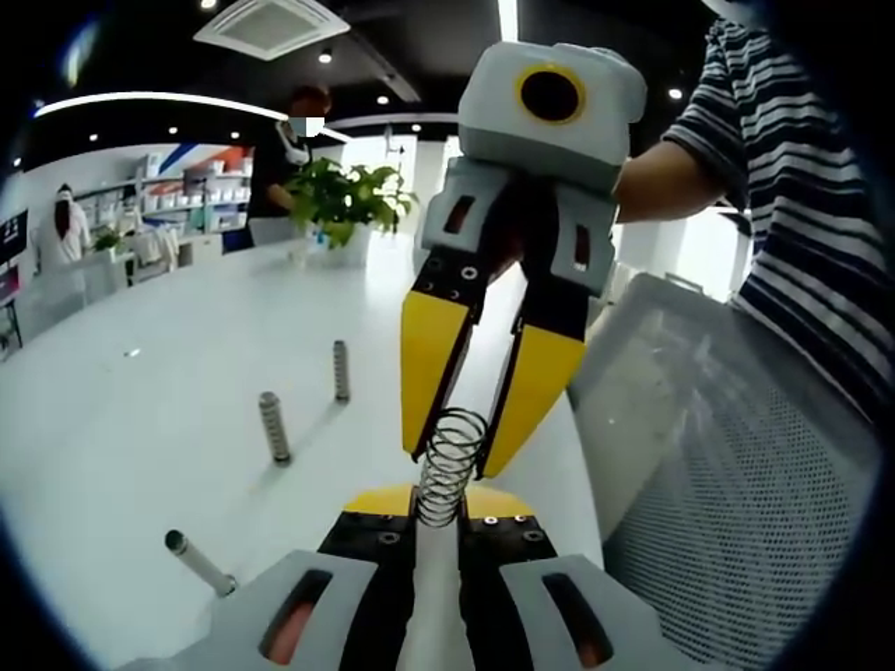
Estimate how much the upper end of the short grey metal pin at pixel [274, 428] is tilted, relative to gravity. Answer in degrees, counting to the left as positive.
-3
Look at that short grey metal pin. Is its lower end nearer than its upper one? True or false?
false
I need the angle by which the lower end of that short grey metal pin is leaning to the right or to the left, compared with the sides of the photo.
right by 14 degrees
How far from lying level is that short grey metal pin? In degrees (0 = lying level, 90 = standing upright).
87 degrees
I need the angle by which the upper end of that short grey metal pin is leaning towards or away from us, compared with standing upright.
towards by 2 degrees
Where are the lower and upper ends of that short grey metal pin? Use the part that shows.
[284, 465] and [266, 391]
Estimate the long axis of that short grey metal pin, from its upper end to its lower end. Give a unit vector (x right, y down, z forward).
[-0.16, 0.91, 0.39]
